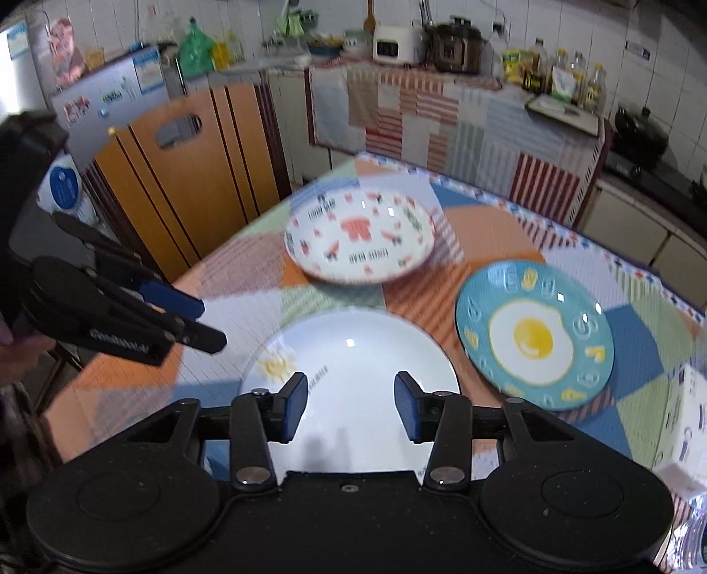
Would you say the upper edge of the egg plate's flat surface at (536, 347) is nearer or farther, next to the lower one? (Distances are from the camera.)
Farther

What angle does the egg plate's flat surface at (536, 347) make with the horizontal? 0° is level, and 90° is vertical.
2°

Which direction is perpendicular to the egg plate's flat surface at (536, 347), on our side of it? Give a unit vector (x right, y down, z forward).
x=-0.08, y=-0.68, z=-0.73

